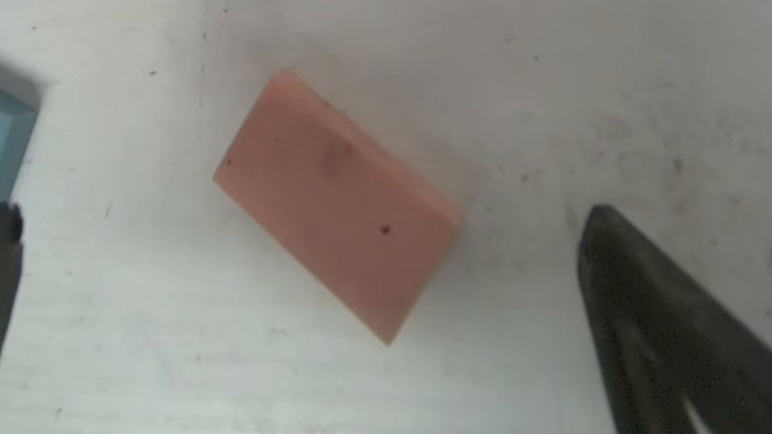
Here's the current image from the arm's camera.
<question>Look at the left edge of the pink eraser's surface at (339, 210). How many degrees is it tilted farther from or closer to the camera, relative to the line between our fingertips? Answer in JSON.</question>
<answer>{"direction": "farther", "degrees": 21}</answer>
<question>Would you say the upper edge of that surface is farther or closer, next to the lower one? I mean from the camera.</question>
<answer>Closer</answer>
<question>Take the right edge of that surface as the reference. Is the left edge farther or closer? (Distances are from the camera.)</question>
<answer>Farther</answer>
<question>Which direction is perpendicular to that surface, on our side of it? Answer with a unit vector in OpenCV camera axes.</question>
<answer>(-0.22, 0.23, -0.95)</answer>
